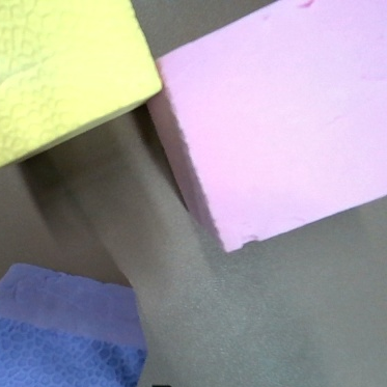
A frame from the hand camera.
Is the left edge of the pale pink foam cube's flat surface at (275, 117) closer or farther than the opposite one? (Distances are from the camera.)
closer
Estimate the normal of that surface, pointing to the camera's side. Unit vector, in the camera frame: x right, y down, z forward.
[0.20, 0.13, -0.97]
